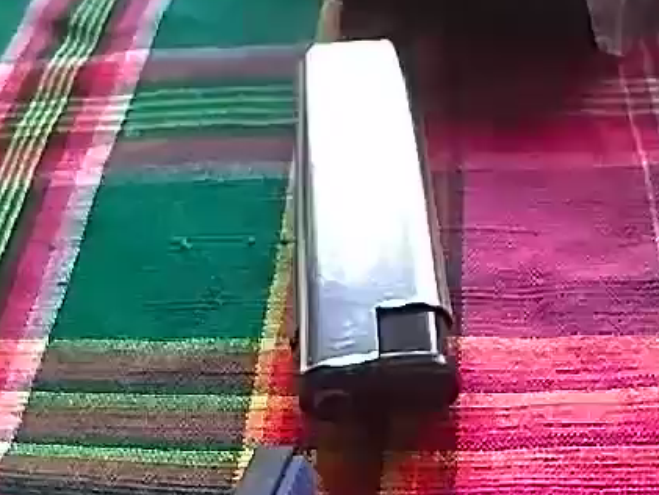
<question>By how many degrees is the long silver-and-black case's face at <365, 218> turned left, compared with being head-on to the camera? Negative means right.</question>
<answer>9</answer>
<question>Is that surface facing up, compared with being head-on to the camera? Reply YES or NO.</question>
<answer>YES</answer>
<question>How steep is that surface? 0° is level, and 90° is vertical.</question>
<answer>1 degree</answer>
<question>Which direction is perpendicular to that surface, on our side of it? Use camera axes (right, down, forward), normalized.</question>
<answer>(-0.14, -0.68, -0.72)</answer>
